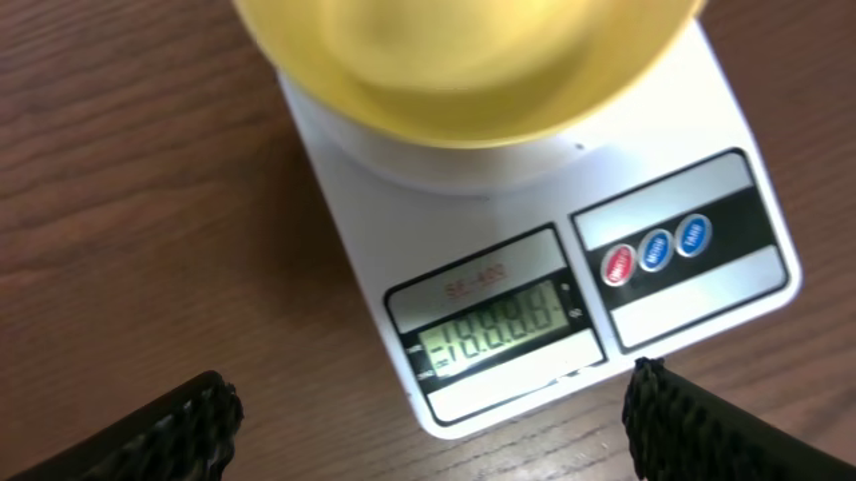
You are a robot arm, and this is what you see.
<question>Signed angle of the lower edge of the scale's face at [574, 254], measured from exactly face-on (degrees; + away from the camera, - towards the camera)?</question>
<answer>4</answer>
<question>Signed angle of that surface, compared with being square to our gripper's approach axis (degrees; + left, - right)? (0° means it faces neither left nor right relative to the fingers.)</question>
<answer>0</answer>
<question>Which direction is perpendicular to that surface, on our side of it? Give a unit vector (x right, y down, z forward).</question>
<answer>(0.00, 0.04, -1.00)</answer>
